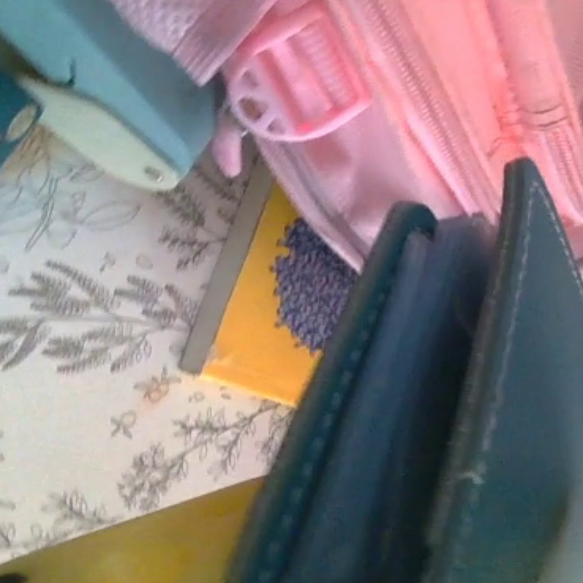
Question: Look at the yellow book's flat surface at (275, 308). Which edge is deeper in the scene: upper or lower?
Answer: Lower

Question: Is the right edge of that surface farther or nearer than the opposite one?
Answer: Farther

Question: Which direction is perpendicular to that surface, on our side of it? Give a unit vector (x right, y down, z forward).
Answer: [0.71, 0.10, -0.69]

